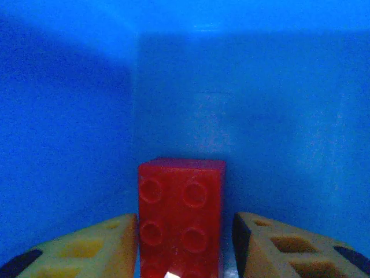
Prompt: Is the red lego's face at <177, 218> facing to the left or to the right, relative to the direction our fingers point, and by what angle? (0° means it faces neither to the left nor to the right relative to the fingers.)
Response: to the left by 14°

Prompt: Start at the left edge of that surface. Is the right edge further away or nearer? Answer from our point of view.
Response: nearer

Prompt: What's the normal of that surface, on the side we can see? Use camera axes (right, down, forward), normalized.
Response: x=-0.22, y=0.06, z=-0.97

